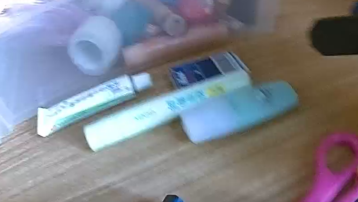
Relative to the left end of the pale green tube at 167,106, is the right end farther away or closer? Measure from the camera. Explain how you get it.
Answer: Ends: right 249,74; left 86,143
Axis, left to right (right, down, forward): x=0.91, y=-0.36, z=0.19
Result: farther away
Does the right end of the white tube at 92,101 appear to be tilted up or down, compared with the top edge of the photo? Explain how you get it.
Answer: Ends: right 151,77; left 35,129
Result: up
